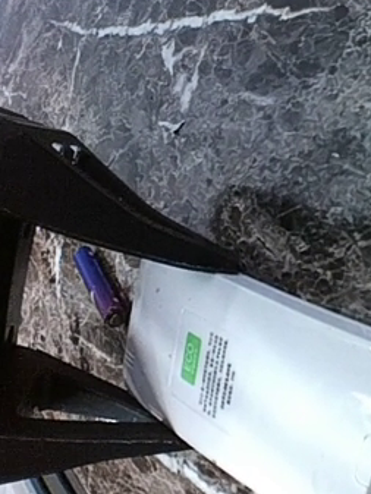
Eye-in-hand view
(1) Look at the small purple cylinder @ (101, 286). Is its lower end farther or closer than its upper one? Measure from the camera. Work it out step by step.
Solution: Ends: lower (124, 325); upper (80, 246)
Axis, upper to lower (right, down, forward): [0.48, 0.61, -0.63]
Result: closer
